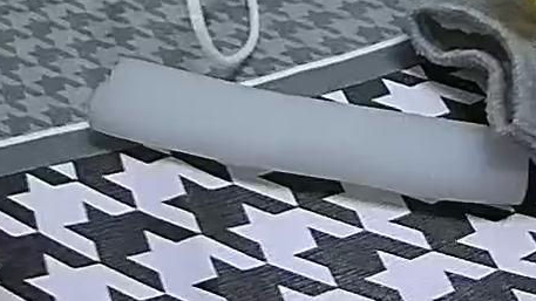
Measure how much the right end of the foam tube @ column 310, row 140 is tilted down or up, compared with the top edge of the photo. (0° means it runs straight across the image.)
11° down
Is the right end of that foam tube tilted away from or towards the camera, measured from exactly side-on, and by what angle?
1° towards the camera
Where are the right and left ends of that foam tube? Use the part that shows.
column 530, row 175 and column 93, row 91
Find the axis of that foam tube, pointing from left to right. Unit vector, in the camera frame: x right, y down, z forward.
[0.98, 0.21, -0.07]
